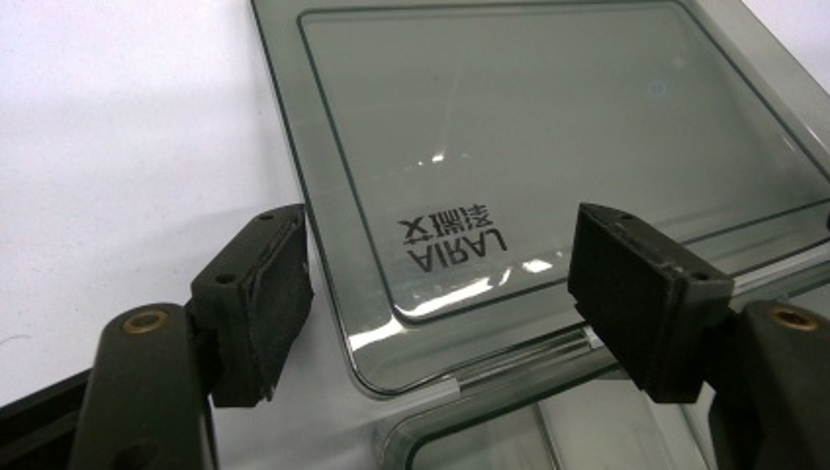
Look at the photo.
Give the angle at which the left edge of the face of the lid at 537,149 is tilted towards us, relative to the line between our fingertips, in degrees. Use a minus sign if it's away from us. 13
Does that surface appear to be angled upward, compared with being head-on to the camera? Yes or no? yes
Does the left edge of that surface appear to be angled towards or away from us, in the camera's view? towards us
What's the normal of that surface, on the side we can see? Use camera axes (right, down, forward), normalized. [0.23, -0.42, -0.88]
